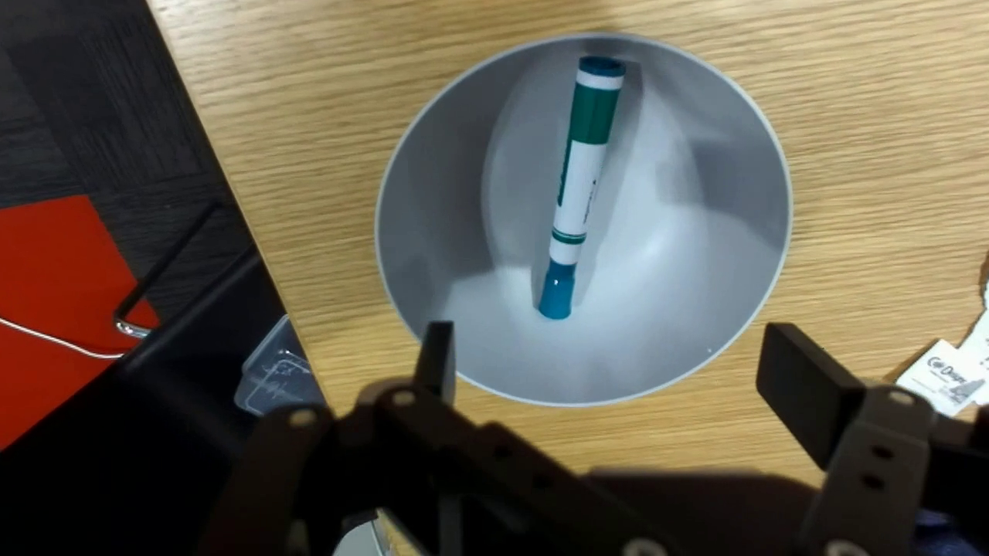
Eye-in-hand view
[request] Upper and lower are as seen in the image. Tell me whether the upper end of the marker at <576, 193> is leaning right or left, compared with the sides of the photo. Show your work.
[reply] Ends: upper <604, 56>; lower <551, 319>
Result: right
